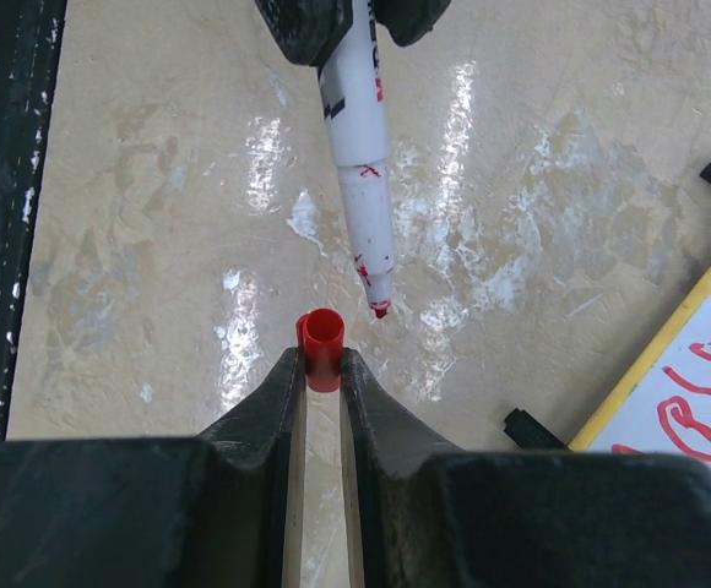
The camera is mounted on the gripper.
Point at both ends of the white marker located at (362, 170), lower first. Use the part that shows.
(379, 317) and (343, 2)
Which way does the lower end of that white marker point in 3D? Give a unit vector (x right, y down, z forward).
(0.12, 0.84, 0.52)
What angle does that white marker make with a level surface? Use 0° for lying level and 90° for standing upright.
36 degrees.
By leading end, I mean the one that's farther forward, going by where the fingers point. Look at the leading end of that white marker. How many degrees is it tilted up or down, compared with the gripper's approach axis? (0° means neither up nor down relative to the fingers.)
Up by 72 degrees.
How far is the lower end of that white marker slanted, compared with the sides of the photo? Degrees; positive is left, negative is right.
-7
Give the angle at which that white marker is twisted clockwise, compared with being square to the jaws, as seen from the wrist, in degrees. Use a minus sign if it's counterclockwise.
-9
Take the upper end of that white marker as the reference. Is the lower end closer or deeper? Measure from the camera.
Deeper.
